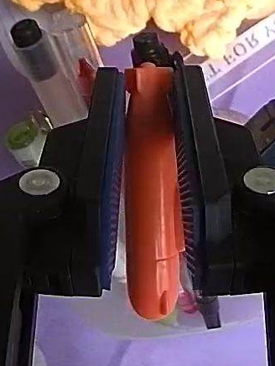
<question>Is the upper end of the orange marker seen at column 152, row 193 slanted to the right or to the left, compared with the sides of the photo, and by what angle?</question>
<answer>To the left by 2°</answer>
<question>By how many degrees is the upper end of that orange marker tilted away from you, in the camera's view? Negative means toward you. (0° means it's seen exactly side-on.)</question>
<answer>-9</answer>
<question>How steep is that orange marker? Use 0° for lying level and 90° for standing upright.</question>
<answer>24°</answer>
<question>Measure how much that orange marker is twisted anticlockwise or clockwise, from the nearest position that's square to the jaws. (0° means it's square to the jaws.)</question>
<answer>Anticlockwise by 2°</answer>
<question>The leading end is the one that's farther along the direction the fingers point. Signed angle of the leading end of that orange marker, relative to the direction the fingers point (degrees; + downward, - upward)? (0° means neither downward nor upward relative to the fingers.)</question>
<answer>-57</answer>
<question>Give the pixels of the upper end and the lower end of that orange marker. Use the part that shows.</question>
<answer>column 147, row 64 and column 156, row 320</answer>
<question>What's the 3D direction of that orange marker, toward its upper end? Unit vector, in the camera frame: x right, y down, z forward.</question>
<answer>(-0.03, -0.99, -0.13)</answer>
